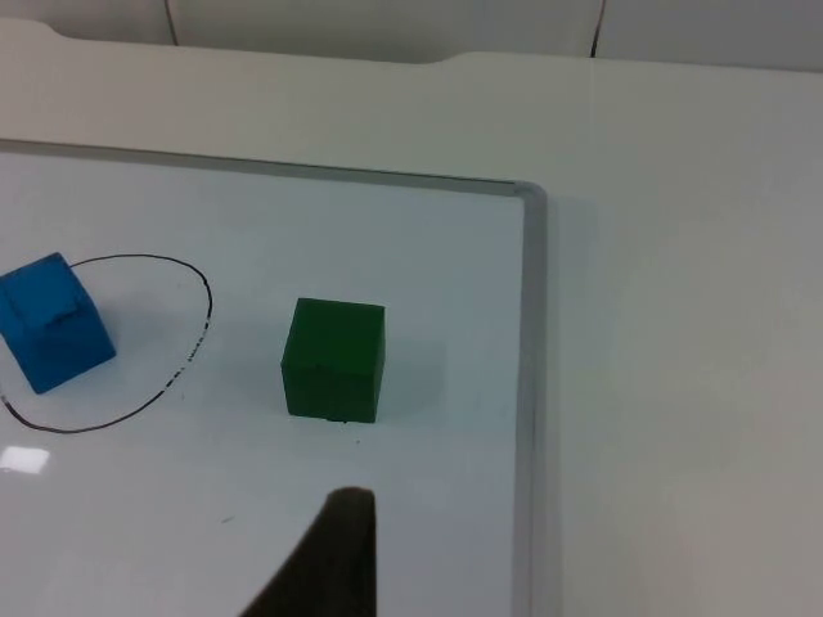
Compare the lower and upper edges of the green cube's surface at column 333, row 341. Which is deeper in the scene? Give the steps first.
Normal (right, down, forward): x=0.03, y=-0.64, z=-0.77
Result: The upper edge.
